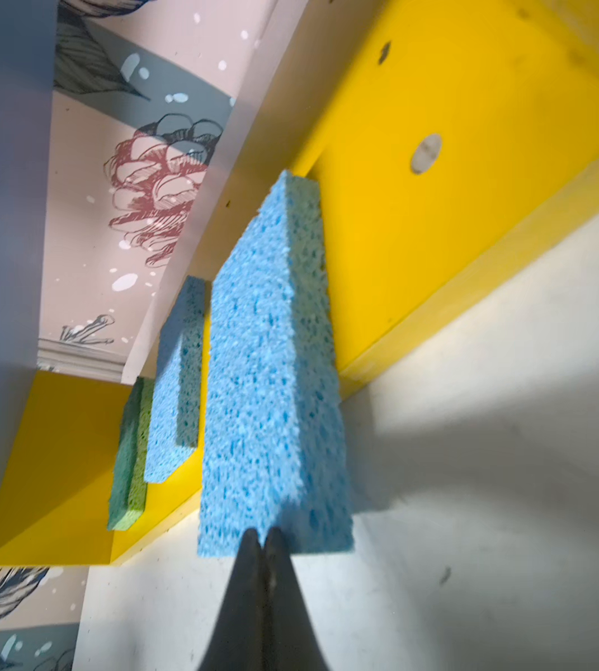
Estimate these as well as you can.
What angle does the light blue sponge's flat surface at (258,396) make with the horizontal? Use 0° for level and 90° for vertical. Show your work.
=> Normal (right, down, forward): (-0.82, -0.21, -0.54)
Up: (-0.84, -0.21, -0.49)
Result: 3°.
